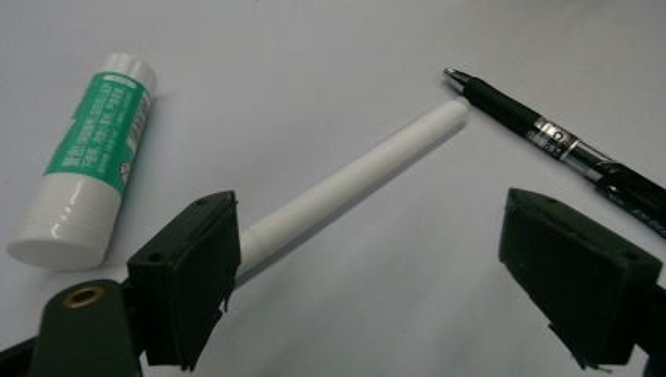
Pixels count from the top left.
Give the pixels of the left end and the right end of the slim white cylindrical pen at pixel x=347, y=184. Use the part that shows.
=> x=229, y=263 and x=468, y=102
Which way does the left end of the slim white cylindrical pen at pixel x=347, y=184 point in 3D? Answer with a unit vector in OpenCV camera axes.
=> [-0.77, 0.51, -0.37]
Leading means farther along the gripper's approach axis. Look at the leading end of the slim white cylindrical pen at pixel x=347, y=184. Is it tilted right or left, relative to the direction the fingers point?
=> right
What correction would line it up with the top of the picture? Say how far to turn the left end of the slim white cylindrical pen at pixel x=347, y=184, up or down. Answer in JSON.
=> {"turn": "up", "degrees": 34}
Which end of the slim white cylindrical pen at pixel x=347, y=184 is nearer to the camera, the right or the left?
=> left
